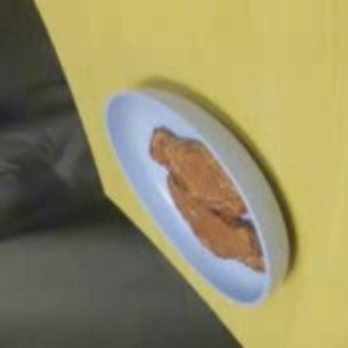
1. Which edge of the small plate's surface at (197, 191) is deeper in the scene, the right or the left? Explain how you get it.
Normal (right, down, forward): x=-0.84, y=0.42, z=-0.34
Result: Left
